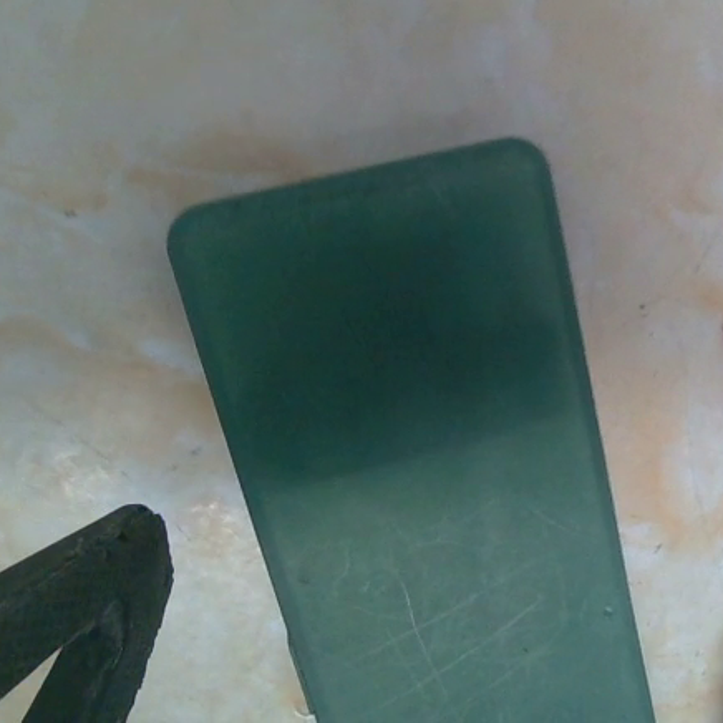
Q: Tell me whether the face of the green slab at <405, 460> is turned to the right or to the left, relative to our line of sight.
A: To the right
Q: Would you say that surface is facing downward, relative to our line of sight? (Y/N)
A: Y
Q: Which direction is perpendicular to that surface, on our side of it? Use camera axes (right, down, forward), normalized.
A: [0.09, 0.18, -0.98]
